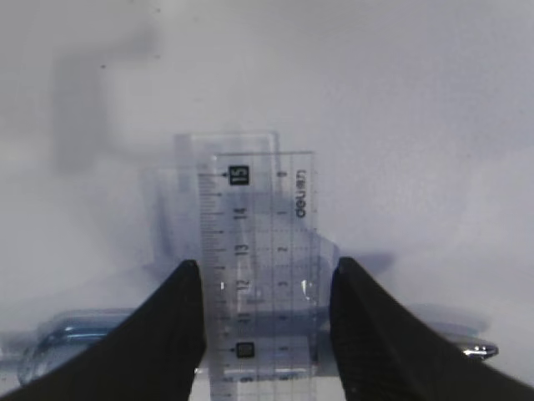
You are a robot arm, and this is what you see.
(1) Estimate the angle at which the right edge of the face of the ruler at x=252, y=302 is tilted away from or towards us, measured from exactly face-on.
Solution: away by 3 degrees
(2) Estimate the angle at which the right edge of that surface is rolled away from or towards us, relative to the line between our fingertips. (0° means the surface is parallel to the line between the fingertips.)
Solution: away by 3 degrees
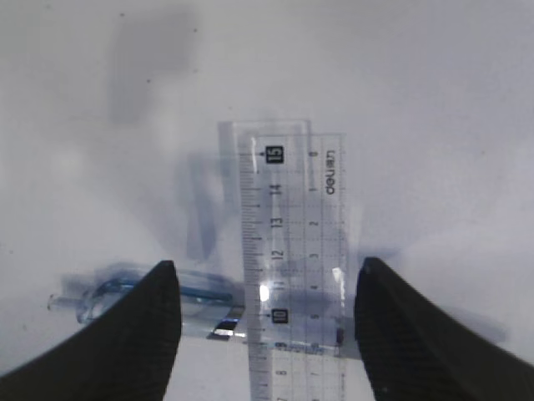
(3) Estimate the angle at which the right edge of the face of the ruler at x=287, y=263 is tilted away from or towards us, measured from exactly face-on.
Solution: 0 degrees
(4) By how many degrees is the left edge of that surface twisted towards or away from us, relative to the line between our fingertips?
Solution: away by 4 degrees
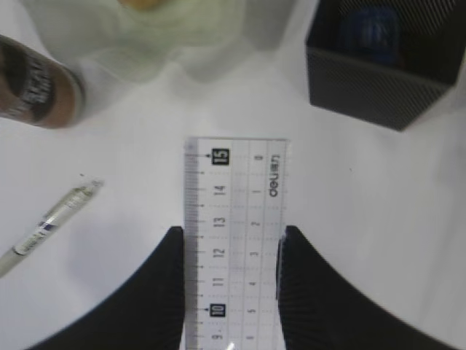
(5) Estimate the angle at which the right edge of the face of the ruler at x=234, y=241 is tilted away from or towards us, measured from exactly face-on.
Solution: towards by 1 degree
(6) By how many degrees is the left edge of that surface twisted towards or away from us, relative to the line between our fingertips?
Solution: away by 3 degrees
